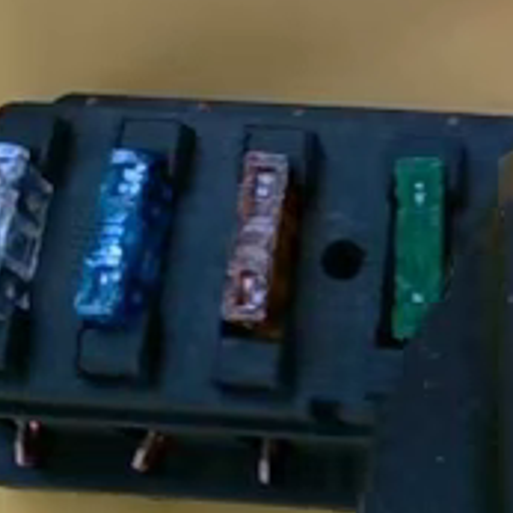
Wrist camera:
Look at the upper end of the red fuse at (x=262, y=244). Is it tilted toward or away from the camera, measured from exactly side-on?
away
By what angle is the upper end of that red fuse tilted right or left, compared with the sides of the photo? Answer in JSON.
{"direction": "right", "degrees": 6}
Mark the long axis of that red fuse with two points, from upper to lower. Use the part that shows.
(x=271, y=152) and (x=252, y=339)
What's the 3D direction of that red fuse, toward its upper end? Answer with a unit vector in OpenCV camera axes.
(0.09, -0.95, 0.31)
